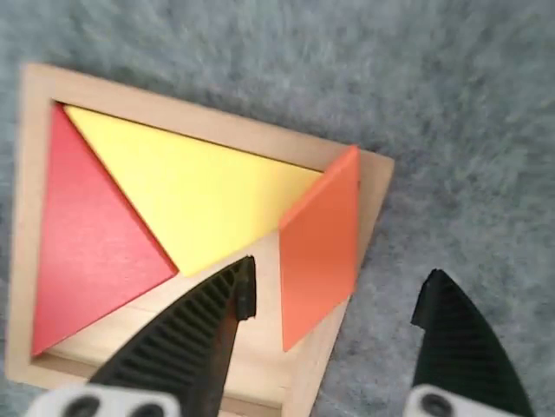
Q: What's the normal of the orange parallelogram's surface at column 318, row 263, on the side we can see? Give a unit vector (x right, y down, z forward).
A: [-0.13, 0.30, -0.95]
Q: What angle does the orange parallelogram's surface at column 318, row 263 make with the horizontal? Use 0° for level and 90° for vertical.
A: 7°
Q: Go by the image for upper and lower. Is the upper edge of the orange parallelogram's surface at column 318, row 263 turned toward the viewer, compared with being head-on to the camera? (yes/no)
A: yes
